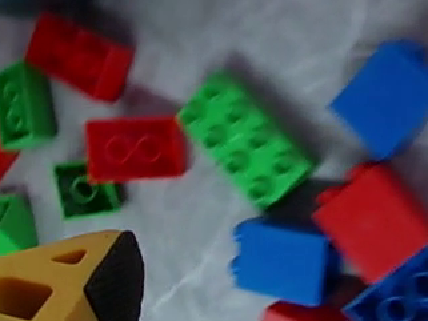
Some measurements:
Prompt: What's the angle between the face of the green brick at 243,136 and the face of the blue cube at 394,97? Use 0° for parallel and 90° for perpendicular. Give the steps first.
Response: Normal (right, down, forward): x=-0.48, y=0.04, z=-0.88
Other normal: x=-0.49, y=0.03, z=-0.87
Result: 1 deg

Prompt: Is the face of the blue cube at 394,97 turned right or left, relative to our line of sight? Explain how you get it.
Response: Normal (right, down, forward): x=-0.49, y=0.03, z=-0.87
Result: left

